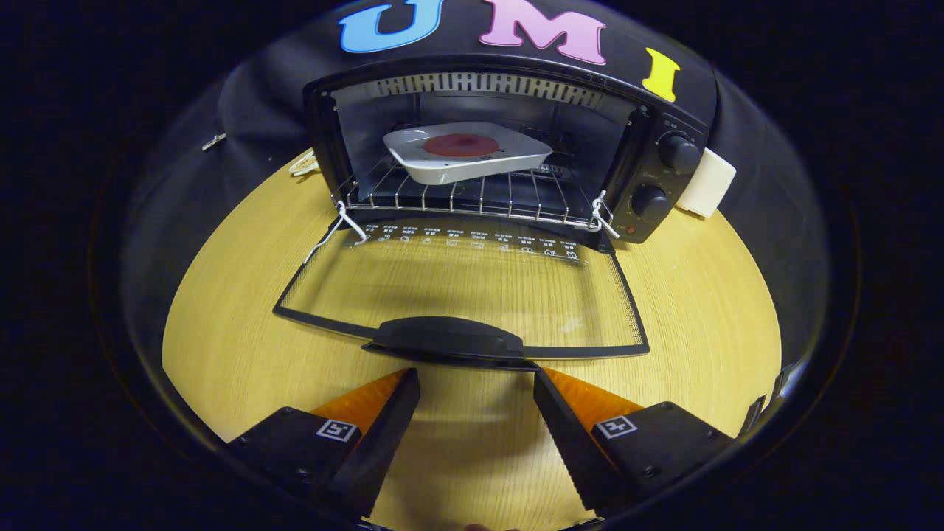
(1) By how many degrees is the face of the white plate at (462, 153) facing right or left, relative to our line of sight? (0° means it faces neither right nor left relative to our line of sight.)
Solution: 2° right
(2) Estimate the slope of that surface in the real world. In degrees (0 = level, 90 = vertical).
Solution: 3°
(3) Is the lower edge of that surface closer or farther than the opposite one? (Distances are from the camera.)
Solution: closer
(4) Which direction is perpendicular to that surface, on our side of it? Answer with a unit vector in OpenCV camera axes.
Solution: (0.04, -0.59, -0.81)
